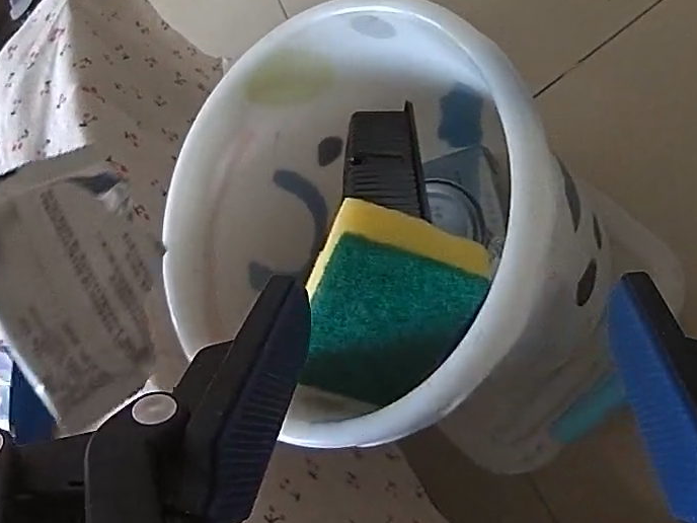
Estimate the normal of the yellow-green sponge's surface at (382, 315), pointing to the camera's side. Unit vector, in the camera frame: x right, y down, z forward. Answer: x=-0.13, y=0.54, z=-0.83
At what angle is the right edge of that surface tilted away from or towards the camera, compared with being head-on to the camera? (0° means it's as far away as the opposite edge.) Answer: 5 deg towards the camera
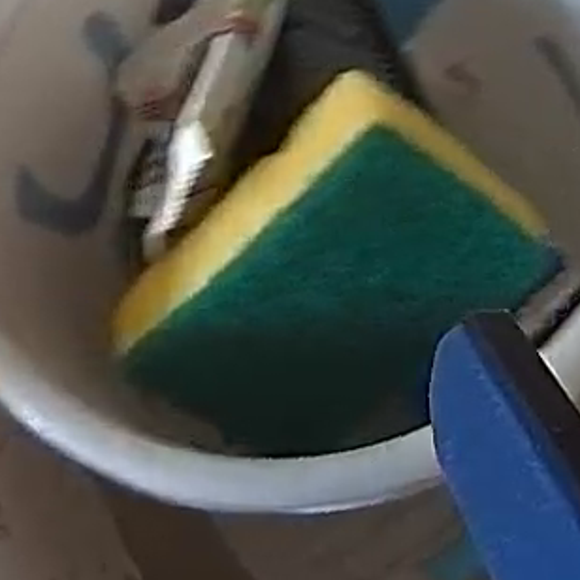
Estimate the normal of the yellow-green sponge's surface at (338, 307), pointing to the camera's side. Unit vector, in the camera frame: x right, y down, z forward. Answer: x=0.09, y=0.59, z=-0.80
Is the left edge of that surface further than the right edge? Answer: No
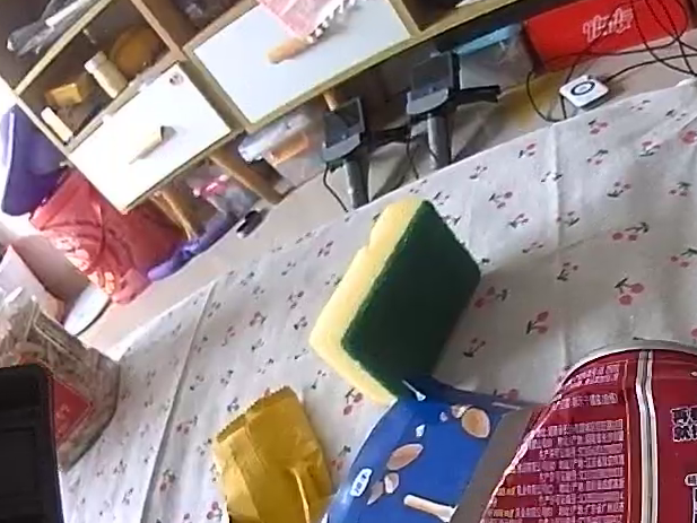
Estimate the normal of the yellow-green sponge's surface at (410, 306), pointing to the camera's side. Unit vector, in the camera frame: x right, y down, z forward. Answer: x=0.64, y=-0.01, z=-0.77
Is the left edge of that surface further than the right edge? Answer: No
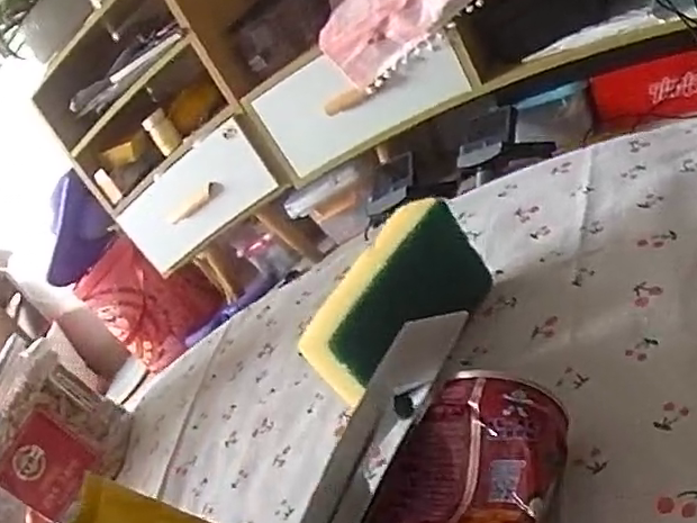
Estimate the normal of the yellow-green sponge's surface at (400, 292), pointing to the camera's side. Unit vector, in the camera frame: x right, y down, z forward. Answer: x=0.58, y=-0.06, z=-0.81
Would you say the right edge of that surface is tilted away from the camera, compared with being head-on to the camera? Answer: Yes
